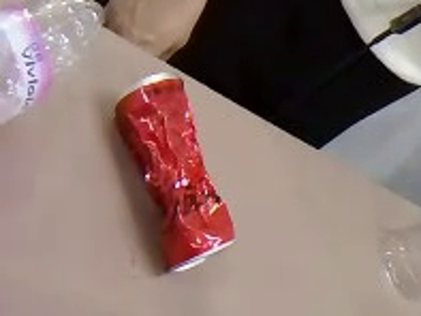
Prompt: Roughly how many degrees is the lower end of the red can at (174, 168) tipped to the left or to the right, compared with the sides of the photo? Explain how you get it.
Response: Ends: lower (209, 255); upper (142, 80)
Result: right by 21°

